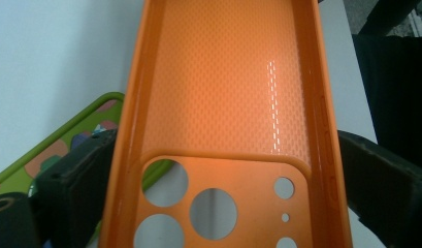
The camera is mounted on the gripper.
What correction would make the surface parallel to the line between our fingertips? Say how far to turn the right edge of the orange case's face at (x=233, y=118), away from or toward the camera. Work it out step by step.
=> Normal (right, down, forward): x=0.04, y=-0.35, z=-0.93
Line between the fingertips: x=1.00, y=0.01, z=0.03
Result: 0°
